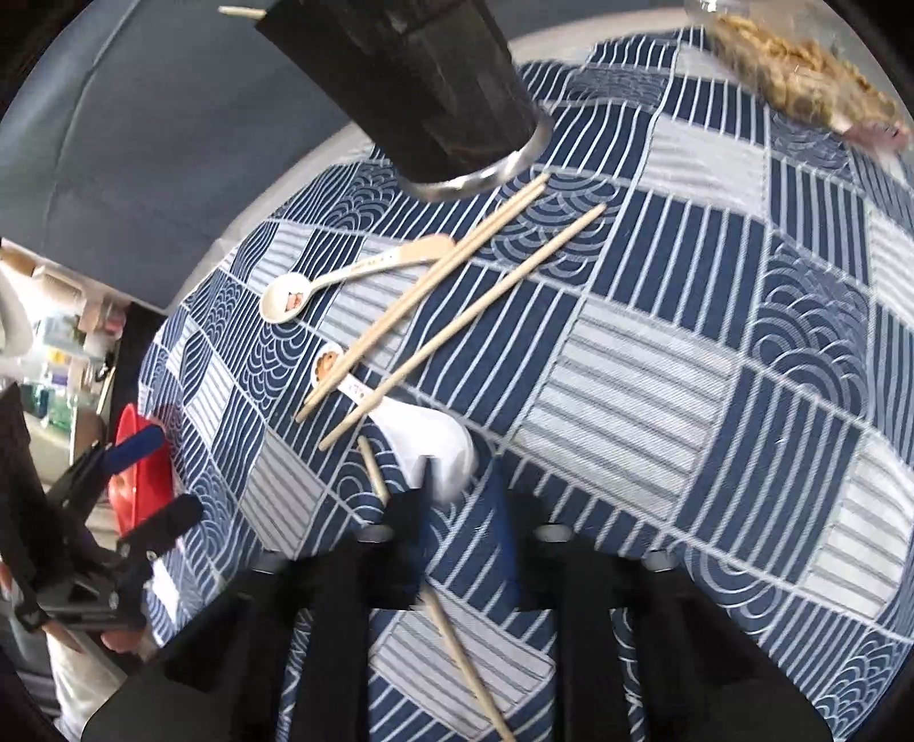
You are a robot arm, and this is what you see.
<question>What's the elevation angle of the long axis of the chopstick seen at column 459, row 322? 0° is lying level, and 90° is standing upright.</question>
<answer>3 degrees</answer>
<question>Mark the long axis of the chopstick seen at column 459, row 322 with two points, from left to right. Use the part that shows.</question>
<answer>column 318, row 448 and column 604, row 204</answer>
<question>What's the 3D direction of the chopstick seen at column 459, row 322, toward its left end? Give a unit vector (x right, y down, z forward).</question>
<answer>[-0.76, 0.64, 0.12]</answer>
